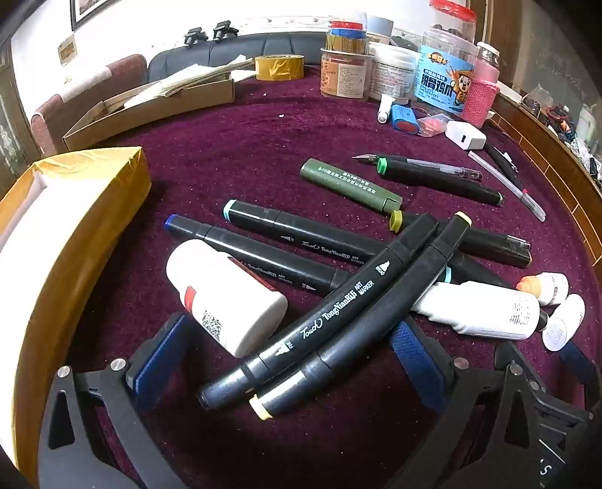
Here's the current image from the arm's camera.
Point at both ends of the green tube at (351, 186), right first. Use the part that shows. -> (399, 209) and (301, 166)
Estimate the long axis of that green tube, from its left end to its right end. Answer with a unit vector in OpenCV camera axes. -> [0.86, 0.44, -0.25]
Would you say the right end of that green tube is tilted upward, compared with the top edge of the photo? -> No.
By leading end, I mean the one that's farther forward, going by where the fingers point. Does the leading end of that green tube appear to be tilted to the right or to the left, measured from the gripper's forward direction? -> Left.
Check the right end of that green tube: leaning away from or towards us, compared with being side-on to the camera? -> Towards.
